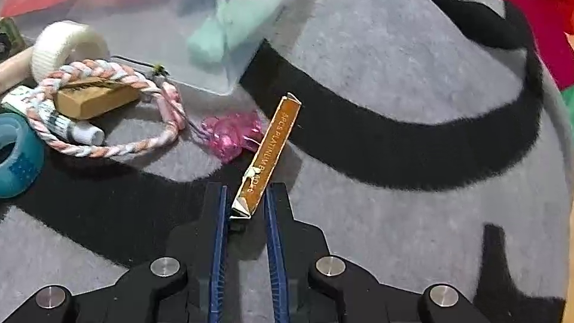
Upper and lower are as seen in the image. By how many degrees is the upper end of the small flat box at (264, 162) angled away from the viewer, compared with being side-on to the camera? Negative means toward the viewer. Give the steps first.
Ends: upper (294, 96); lower (233, 228)
Axis, lower to upper (right, down, forward): (0.36, -0.83, 0.43)
Result: 25
